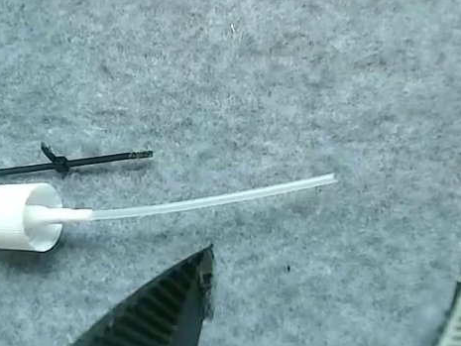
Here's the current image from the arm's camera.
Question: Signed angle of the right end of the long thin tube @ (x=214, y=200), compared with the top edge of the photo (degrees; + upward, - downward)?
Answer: 9

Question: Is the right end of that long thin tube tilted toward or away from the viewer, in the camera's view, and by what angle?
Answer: 8° toward

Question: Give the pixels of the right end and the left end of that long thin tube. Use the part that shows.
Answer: (x=335, y=180) and (x=90, y=220)

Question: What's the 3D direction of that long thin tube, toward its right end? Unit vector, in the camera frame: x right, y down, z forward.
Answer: x=0.98, y=-0.17, z=-0.08

